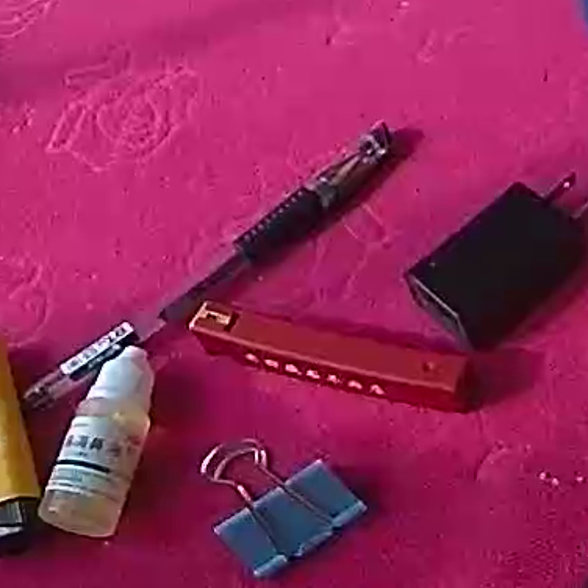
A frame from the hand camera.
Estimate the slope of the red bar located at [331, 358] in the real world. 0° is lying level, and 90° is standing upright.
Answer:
1°
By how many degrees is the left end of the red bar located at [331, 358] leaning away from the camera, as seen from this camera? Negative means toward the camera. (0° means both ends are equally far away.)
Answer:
21
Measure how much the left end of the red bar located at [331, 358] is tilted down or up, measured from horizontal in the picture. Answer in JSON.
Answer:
{"direction": "up", "degrees": 13}
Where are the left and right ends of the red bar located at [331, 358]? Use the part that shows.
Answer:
[190, 320] and [474, 387]
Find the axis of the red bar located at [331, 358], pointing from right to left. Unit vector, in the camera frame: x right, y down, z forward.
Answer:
[-0.88, -0.25, 0.41]
